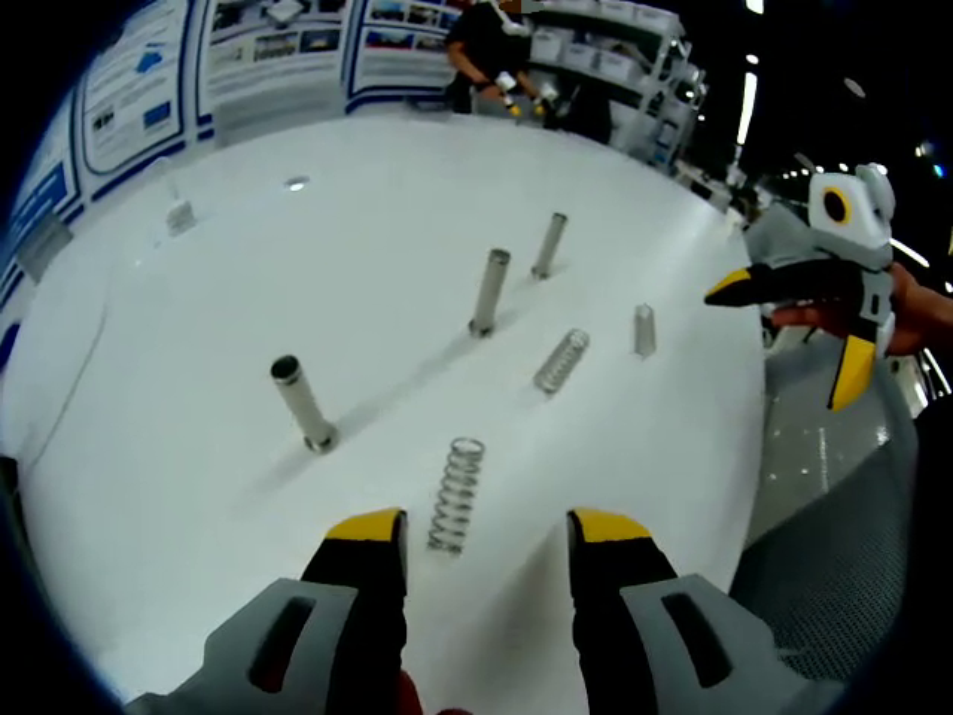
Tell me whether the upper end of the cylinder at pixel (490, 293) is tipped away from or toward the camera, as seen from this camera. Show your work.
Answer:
Ends: upper (500, 249); lower (479, 337)
Axis, lower to upper (right, down, forward): x=0.16, y=-0.64, z=-0.75
Result: toward
